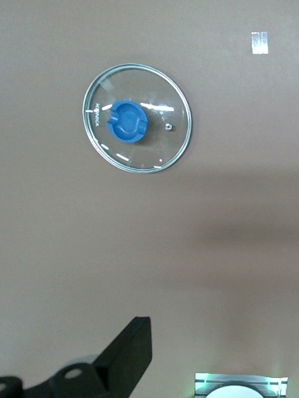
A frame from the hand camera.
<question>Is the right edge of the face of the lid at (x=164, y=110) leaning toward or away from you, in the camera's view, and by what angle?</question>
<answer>toward me by 16°</answer>
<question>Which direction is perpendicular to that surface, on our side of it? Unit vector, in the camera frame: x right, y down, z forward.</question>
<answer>x=-0.32, y=0.30, z=-0.90</answer>
